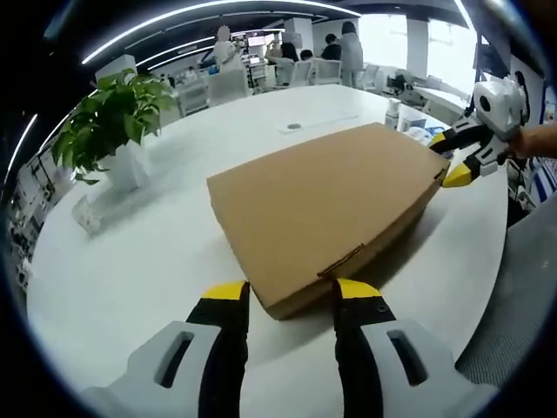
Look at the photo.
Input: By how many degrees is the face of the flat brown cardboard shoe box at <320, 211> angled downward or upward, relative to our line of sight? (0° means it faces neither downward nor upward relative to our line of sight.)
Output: 41 degrees up
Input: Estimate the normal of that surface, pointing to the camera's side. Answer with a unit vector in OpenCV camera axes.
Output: [-0.10, -0.66, -0.74]
